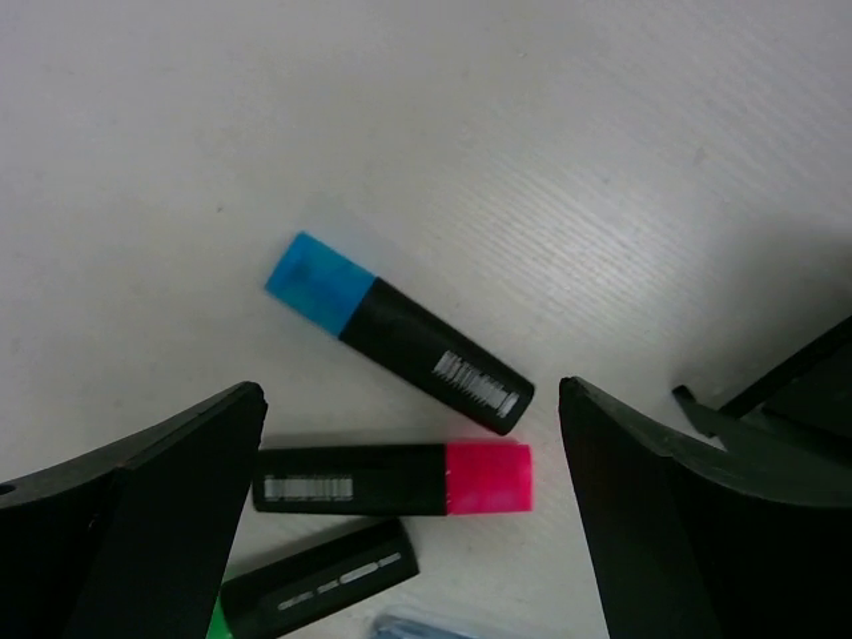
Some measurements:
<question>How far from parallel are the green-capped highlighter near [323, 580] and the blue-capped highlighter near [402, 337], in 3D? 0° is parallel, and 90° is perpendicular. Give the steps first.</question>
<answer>Ends: left [223, 617]; right [413, 546]
Axis, right to left (right, down, forward): (-0.94, 0.33, -0.06)
Other ends: right [522, 414]; left [280, 258]
Other axis, left to right: (0.84, 0.54, 0.03)
Result: 52°.</answer>
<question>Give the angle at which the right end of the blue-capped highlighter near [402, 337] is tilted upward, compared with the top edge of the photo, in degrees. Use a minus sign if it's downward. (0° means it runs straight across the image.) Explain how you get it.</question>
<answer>Ends: right [522, 414]; left [280, 258]
Result: -33</answer>
